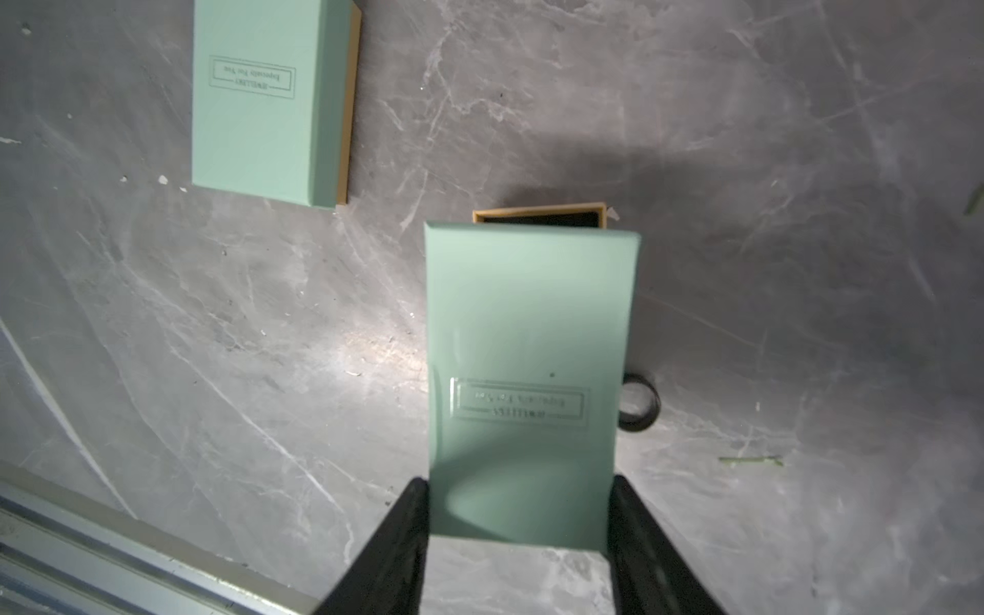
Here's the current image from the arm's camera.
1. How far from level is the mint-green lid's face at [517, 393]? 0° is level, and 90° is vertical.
4 degrees
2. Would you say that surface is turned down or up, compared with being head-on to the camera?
down
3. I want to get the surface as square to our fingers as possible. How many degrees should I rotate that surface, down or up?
turn it down by 17 degrees
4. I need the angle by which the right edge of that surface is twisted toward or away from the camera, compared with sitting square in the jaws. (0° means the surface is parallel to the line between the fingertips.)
toward the camera by 3 degrees
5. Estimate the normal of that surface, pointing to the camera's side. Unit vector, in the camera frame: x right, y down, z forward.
(-0.09, 0.18, -0.98)
